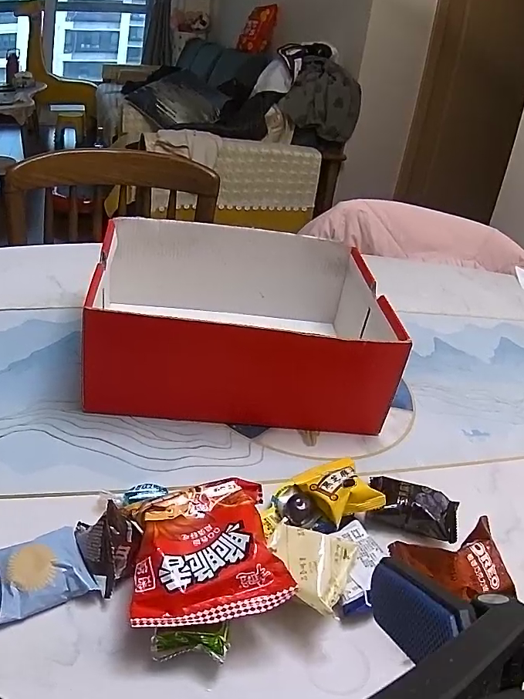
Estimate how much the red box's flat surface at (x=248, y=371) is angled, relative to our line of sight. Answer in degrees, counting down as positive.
39
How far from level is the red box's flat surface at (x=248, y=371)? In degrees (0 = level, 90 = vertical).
86 deg
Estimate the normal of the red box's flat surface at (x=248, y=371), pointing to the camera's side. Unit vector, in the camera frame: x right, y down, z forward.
[0.08, 0.60, -0.79]
